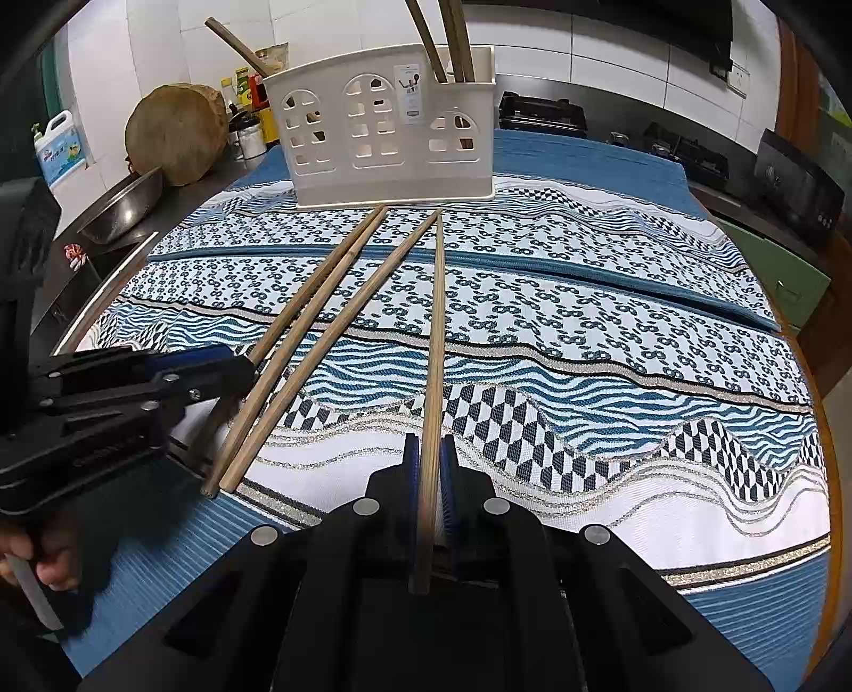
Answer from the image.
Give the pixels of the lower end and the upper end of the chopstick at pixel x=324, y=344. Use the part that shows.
x=224, y=490 and x=439, y=209
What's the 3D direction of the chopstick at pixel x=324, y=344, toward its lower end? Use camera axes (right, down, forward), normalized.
(-0.42, 0.72, -0.55)
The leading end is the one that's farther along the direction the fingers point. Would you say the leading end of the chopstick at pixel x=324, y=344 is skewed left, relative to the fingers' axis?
No
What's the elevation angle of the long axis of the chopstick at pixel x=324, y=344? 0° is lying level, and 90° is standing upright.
0 degrees
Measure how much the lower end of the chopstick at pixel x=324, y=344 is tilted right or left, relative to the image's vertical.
Left by 38 degrees
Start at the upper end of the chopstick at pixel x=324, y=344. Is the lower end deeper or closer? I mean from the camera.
Closer
